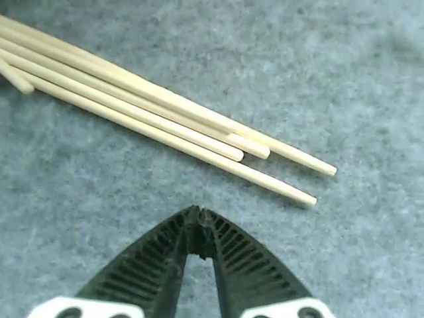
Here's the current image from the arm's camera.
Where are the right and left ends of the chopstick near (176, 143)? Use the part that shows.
(315, 203) and (13, 72)
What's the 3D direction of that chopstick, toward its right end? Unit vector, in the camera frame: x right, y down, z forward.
x=0.91, y=0.40, z=-0.07
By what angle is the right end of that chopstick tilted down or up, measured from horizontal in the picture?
down by 23 degrees
